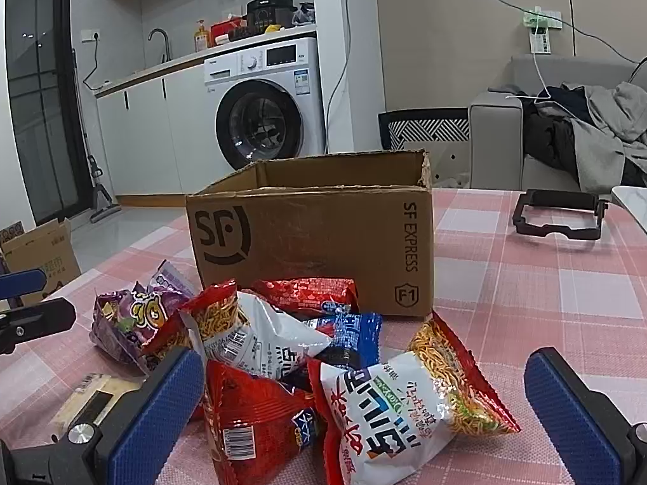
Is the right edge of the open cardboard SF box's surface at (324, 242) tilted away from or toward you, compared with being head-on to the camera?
toward
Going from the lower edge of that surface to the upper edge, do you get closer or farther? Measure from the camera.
closer
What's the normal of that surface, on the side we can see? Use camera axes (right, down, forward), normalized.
x=-0.35, y=0.42, z=-0.84
